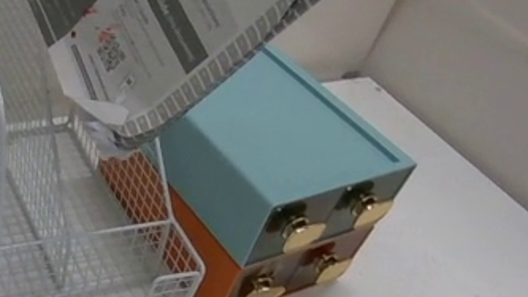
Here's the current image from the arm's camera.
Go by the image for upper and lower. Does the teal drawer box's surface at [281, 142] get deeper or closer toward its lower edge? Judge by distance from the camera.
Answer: Closer
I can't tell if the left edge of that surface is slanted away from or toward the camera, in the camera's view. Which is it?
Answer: Toward
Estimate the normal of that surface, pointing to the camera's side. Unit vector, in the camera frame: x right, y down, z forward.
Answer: x=0.32, y=-0.79, z=-0.53
